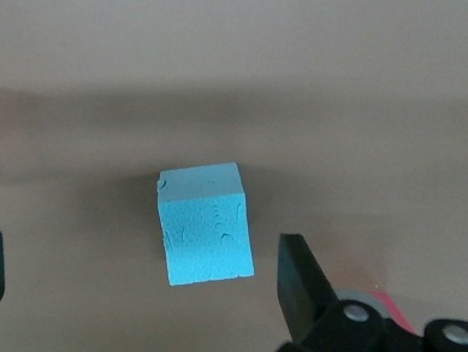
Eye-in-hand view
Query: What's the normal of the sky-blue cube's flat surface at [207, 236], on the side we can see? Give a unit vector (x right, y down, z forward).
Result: (0.14, 0.33, -0.93)
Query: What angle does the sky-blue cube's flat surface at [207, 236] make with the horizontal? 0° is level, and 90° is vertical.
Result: 2°
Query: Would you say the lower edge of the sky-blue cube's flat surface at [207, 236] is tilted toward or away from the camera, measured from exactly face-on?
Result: away
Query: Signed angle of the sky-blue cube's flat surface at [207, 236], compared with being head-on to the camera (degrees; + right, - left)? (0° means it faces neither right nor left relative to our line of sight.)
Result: 5
